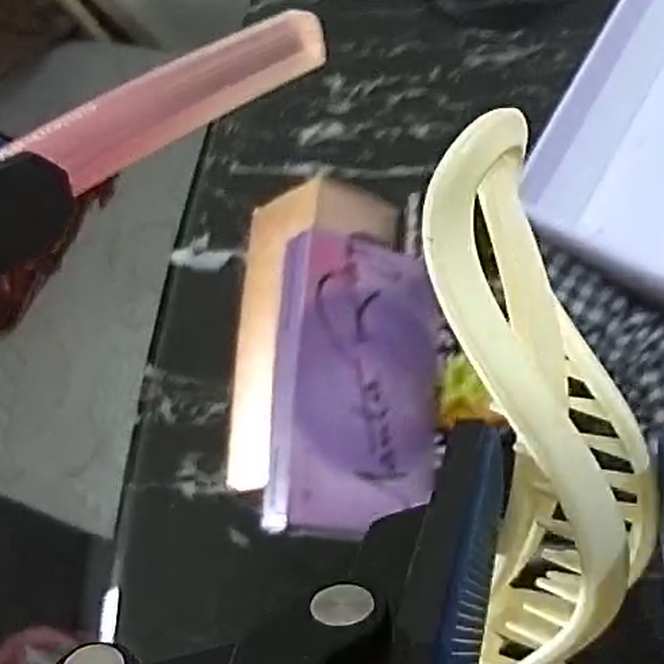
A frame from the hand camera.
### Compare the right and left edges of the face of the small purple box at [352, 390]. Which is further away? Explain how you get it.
Normal (right, down, forward): [0.41, -0.18, -0.89]
Result: Right

